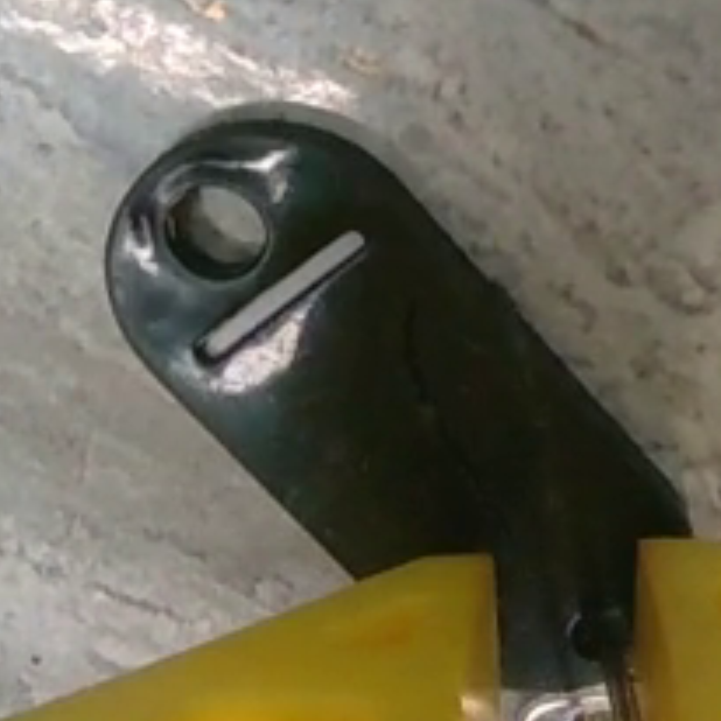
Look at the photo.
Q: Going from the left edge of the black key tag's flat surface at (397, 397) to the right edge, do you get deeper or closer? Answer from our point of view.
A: Closer
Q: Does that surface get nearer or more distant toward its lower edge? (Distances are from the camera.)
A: More distant
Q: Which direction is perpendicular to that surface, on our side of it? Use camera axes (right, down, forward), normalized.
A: x=-0.20, y=0.47, z=-0.86
